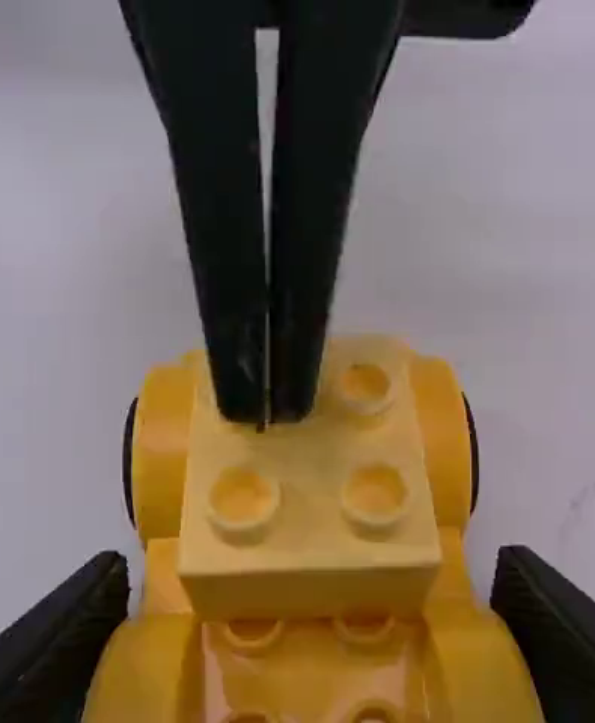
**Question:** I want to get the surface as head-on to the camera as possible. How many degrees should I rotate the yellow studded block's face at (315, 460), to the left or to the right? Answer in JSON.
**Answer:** {"turn": "none", "degrees": 0}

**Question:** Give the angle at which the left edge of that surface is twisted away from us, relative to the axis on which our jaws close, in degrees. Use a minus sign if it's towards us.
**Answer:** -1

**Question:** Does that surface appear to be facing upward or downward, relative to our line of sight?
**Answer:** Up

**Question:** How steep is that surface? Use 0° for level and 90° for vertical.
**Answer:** 4°

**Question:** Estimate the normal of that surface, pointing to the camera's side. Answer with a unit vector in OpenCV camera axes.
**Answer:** [-0.02, -0.59, -0.81]

